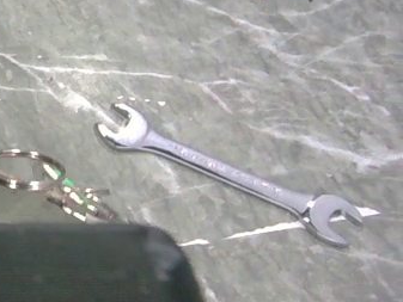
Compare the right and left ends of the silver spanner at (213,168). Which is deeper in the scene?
right

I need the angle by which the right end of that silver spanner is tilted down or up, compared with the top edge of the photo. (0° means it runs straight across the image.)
23 degrees down

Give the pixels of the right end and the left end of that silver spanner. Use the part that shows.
(357,230) and (99,119)

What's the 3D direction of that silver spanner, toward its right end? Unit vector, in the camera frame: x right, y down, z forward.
(0.88, 0.40, 0.24)

